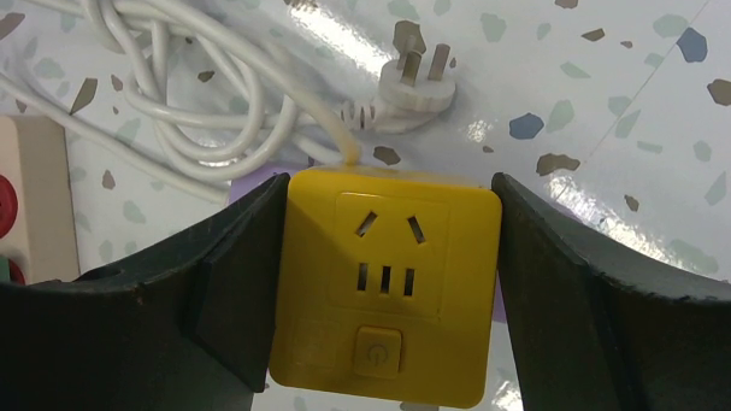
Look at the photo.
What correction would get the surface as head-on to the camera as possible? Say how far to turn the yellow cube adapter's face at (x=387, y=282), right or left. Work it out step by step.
Normal (right, down, forward): [-0.10, 0.11, -0.99]
Result: turn it 3° right
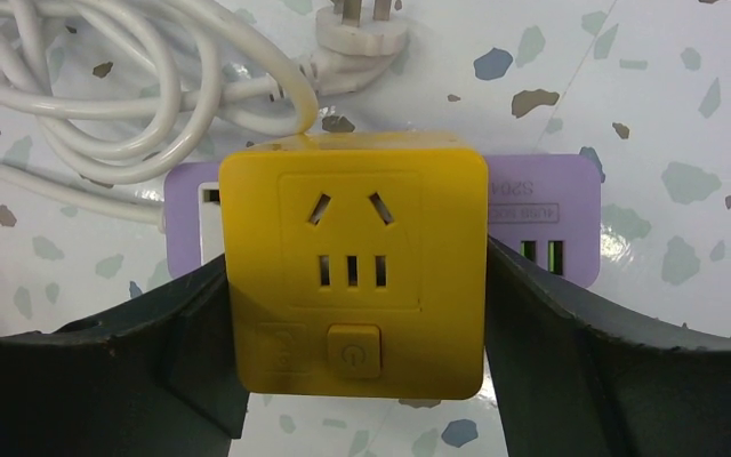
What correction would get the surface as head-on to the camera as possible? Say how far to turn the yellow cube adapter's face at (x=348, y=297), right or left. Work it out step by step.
Normal (right, down, forward): [-0.08, 0.26, -0.96]
Result: turn it 7° right
